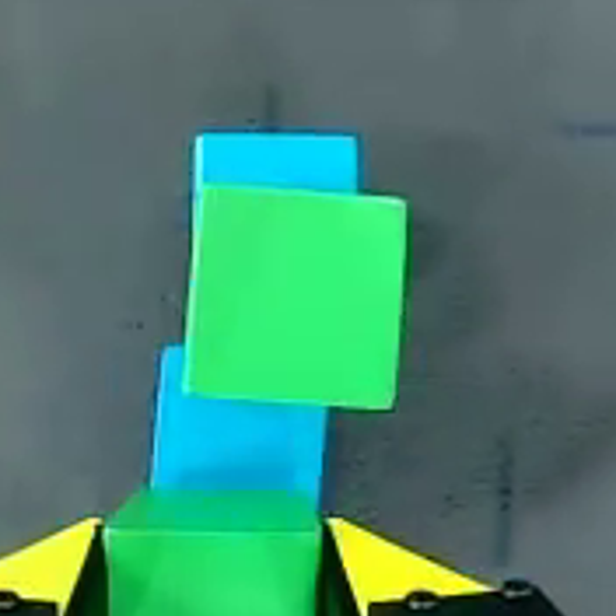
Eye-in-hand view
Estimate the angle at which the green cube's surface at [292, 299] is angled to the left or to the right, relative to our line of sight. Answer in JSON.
{"direction": "right", "degrees": 3}
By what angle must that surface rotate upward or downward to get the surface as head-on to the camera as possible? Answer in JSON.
{"turn": "down", "degrees": 1}
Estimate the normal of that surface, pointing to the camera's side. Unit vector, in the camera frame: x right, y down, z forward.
x=0.08, y=-0.01, z=-1.00
